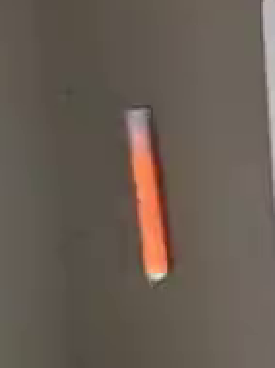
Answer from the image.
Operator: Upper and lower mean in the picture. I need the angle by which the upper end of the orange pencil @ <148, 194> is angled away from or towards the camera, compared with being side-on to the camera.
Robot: 10 deg towards the camera.
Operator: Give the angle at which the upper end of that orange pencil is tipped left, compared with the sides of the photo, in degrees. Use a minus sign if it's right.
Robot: 7
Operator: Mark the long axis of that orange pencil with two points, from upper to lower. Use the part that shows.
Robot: <137, 107> and <160, 283>
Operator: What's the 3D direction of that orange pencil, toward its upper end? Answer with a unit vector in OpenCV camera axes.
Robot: [-0.13, -0.98, -0.16]
